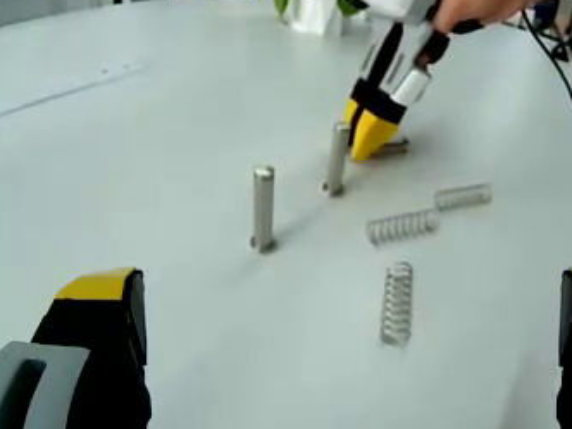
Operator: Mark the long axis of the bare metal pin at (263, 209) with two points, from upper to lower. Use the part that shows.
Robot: (263, 165) and (262, 252)
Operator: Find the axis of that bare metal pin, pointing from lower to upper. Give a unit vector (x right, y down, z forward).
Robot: (0.05, -0.74, -0.68)
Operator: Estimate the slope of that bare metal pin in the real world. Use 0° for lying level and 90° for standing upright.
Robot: 89 degrees
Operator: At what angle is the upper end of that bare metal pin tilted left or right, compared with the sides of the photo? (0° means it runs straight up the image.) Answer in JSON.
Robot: {"direction": "right", "degrees": 1}
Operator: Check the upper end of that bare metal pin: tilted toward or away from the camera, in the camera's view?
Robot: toward
